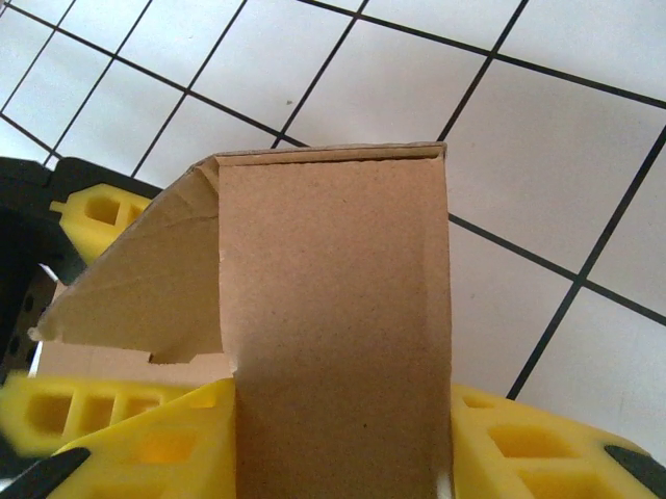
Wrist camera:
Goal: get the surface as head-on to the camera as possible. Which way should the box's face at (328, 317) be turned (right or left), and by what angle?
turn it 6° right
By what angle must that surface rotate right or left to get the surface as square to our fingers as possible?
turn it 6° right
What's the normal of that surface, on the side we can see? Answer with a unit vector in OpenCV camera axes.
x=-0.10, y=-0.12, z=-0.99
